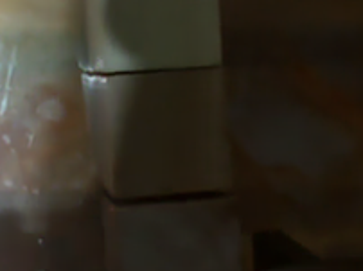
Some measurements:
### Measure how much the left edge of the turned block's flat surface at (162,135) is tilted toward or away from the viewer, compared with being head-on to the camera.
Toward by 10°

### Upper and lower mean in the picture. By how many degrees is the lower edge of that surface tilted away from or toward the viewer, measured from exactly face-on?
Away by 6°

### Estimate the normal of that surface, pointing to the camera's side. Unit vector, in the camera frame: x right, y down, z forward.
(0.20, 0.11, -0.97)

